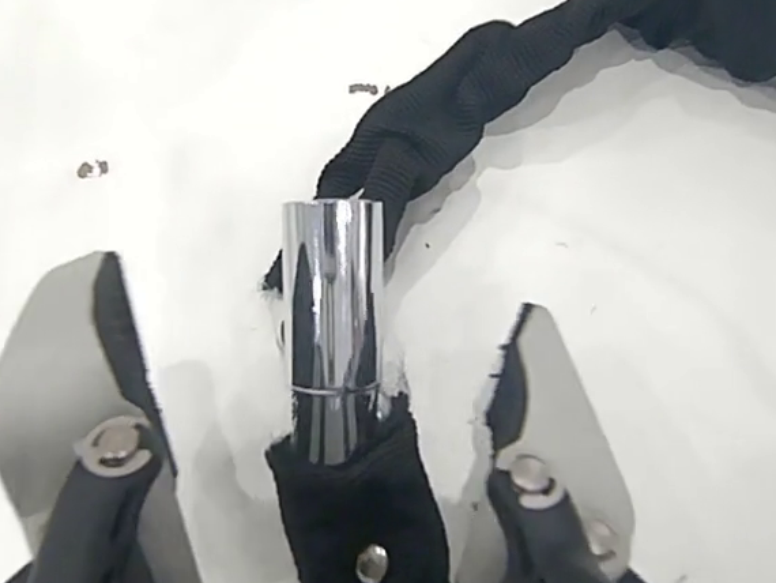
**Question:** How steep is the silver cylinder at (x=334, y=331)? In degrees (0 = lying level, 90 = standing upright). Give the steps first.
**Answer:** Ends: lower (x=339, y=463); upper (x=330, y=199)
Axis, upper to lower (right, down, forward): [0.03, 1.00, 0.00]
Up: [-0.05, -0.41, -0.91]
Result: 24°

